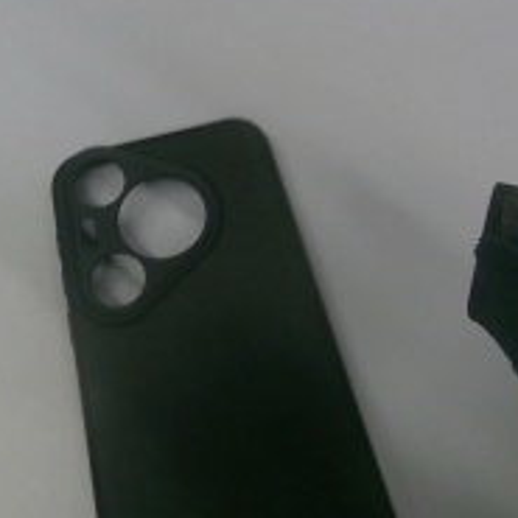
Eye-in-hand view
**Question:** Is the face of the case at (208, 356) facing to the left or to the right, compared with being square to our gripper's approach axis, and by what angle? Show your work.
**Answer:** Normal (right, down, forward): [0.03, -0.32, -0.95]
Fingers: [-0.16, -0.42, 0.89]
Result: 11° to the left

